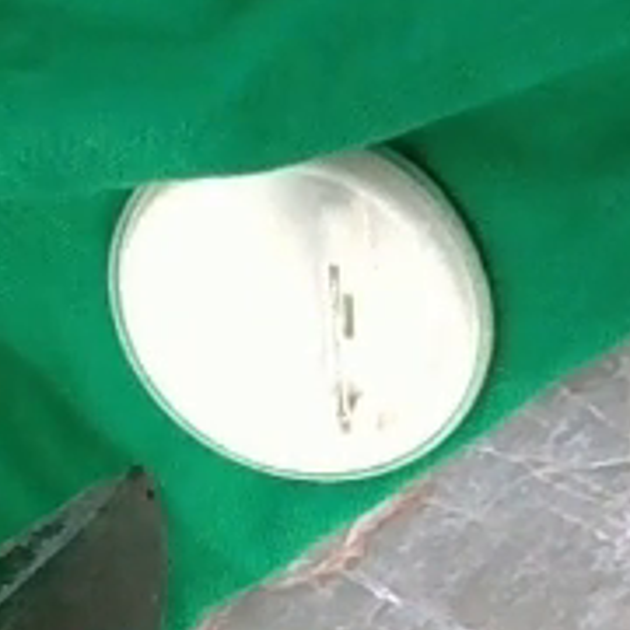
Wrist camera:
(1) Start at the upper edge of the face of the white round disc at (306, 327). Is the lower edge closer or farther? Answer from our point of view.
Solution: farther
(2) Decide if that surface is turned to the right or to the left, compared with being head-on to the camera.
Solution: left
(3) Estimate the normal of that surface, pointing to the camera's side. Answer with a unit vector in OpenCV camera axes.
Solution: x=-0.23, y=0.46, z=-0.86
